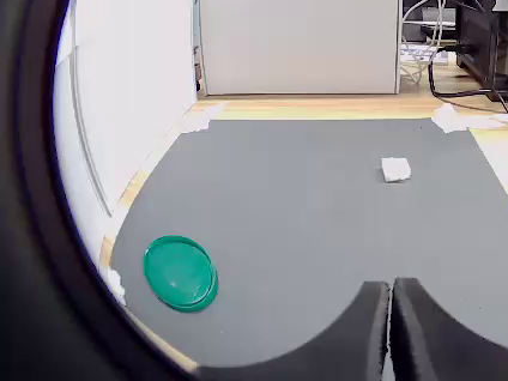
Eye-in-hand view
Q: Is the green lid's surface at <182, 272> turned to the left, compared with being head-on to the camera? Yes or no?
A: Yes
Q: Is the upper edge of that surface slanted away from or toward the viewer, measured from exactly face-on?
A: Away from the viewer
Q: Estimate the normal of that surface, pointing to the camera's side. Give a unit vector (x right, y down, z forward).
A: (-0.20, -0.80, -0.57)
